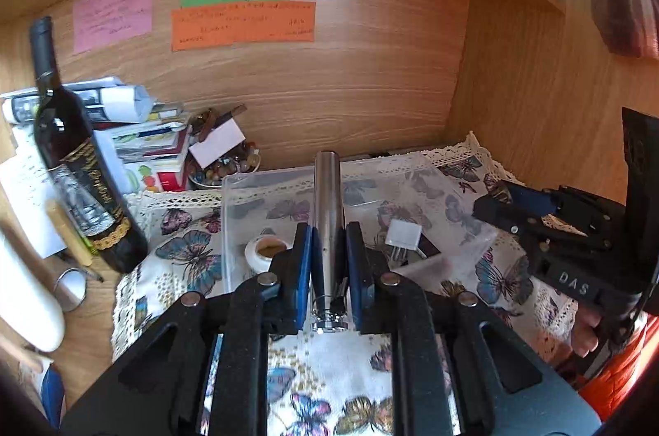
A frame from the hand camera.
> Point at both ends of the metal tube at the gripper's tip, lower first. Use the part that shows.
x=329, y=331 and x=327, y=151
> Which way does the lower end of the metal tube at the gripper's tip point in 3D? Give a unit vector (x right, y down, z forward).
(0.01, 0.79, -0.61)
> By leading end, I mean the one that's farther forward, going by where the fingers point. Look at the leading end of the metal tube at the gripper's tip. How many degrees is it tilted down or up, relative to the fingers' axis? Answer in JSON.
{"direction": "up", "degrees": 26}
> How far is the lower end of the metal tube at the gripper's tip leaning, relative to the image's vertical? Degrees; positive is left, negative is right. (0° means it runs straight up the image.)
-1
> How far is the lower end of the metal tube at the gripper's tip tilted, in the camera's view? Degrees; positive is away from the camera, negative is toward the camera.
-37
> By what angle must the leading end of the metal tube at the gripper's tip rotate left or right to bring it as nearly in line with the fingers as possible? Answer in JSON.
{"turn": "none", "degrees": 0}
